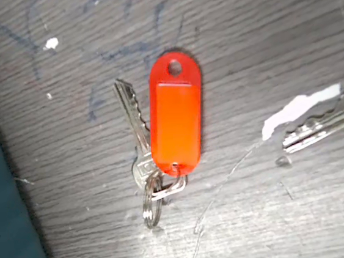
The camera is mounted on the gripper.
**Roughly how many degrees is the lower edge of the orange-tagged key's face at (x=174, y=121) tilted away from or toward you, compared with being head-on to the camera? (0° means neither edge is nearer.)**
12 deg away from me

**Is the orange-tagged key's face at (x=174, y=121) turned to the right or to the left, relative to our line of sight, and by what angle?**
18 deg to the left

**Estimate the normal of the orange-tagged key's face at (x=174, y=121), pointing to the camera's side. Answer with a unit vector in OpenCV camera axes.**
x=-0.31, y=0.22, z=-0.92

